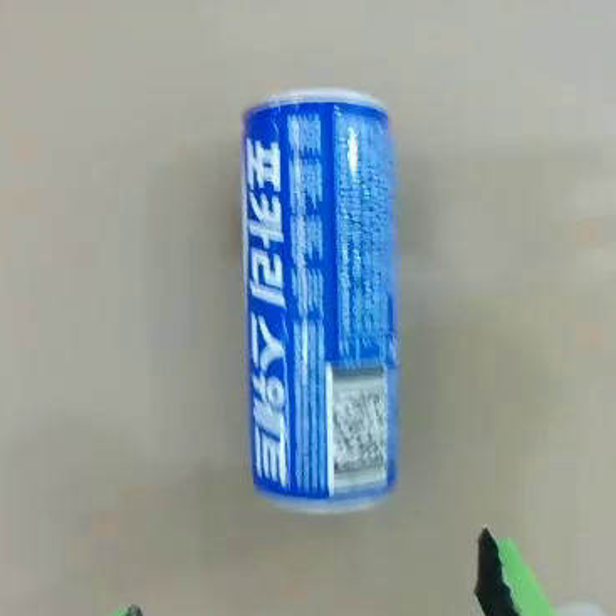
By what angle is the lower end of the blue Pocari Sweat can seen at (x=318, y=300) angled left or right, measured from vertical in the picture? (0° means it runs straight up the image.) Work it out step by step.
Ends: lower (x=324, y=510); upper (x=308, y=91)
Result: 2 degrees right.
